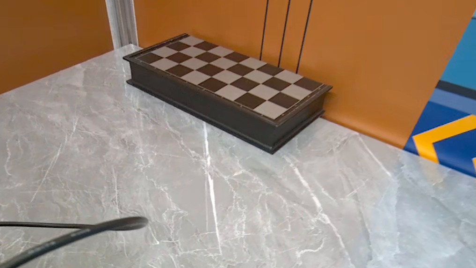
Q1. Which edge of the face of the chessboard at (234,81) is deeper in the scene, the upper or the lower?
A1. upper

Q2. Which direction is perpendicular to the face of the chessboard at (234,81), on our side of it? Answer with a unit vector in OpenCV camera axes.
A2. x=0.07, y=-0.87, z=-0.49

